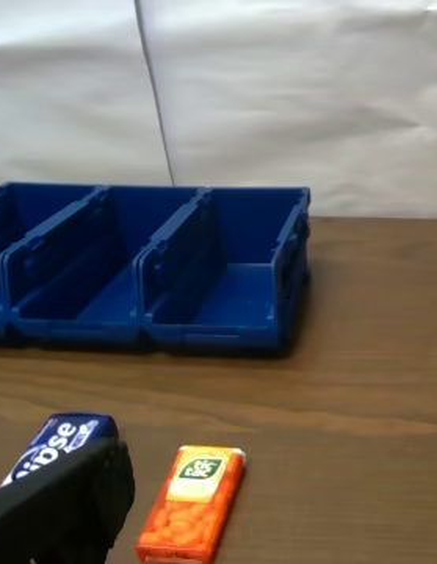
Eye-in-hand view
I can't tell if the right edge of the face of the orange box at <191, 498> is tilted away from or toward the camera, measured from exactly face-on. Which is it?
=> Toward the camera
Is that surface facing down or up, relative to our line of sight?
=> Up
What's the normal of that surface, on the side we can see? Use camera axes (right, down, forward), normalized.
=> (-0.17, -0.86, -0.48)
